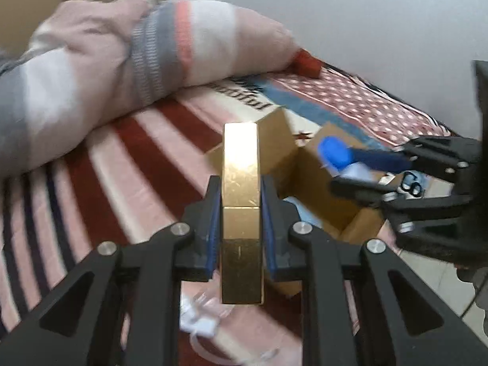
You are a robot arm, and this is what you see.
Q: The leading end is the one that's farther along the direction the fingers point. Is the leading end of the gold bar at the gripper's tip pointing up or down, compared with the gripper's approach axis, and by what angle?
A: 45° up.
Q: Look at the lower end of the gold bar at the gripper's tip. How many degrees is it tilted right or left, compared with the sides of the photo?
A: 1° right.
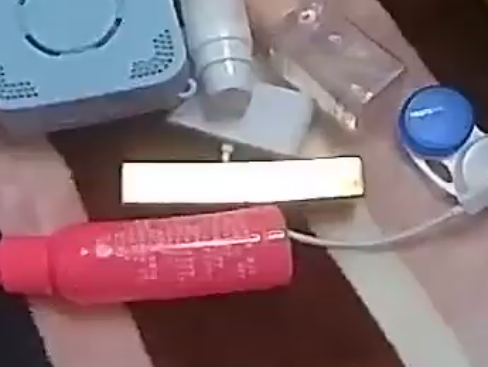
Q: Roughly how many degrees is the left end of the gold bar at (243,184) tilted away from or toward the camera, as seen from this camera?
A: 10° toward the camera.
